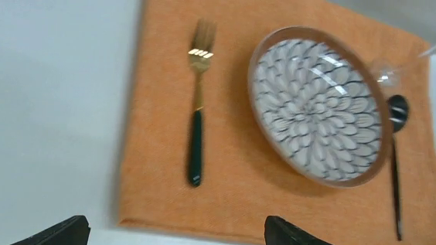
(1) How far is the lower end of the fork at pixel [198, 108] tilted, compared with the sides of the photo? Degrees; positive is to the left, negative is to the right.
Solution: 3
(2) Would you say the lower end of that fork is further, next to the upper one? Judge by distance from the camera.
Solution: no
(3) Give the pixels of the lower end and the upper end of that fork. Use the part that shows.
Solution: [194, 186] and [202, 19]
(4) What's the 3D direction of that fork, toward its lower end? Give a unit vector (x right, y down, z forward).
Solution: x=-0.01, y=0.86, z=-0.51
